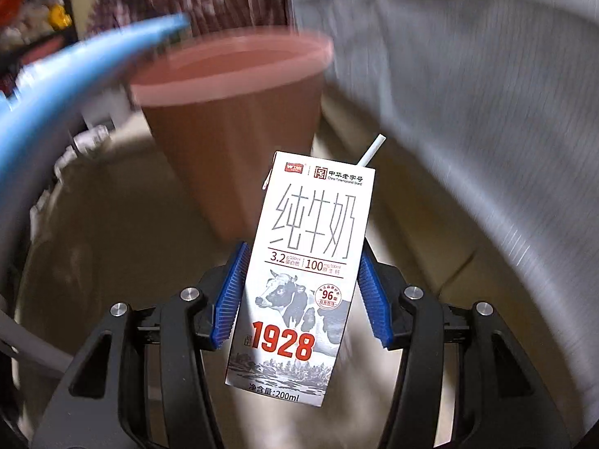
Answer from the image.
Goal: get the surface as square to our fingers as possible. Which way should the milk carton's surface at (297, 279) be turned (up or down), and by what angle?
turn it down by 37 deg
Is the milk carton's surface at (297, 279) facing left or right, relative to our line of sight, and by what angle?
left by 5 deg
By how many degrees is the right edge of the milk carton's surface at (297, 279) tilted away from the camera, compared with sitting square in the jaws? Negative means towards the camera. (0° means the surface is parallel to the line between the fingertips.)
-4
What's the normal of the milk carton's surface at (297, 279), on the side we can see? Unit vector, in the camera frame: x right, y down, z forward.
[-0.08, -0.23, -0.97]
